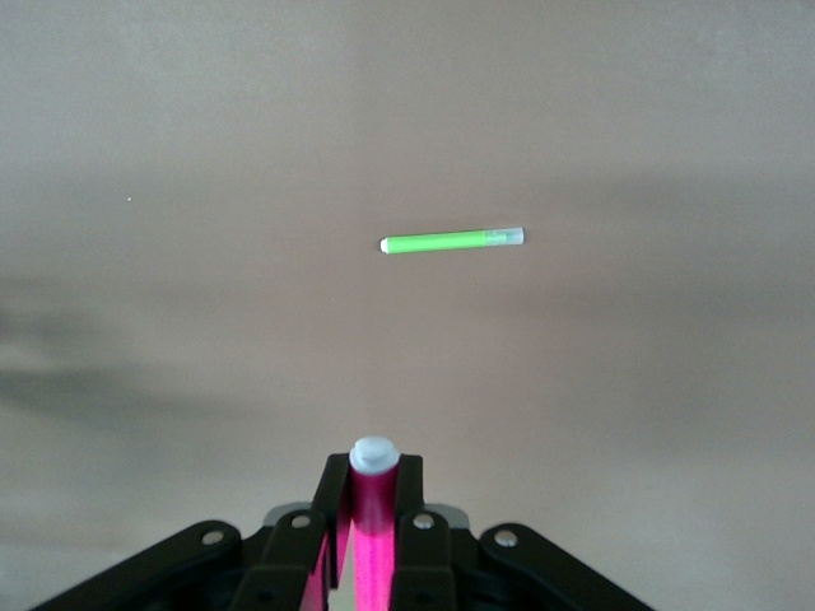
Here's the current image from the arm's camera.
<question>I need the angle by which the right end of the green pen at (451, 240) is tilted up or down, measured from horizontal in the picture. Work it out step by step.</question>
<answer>Ends: right (524, 236); left (381, 245)
Result: 4° up.</answer>
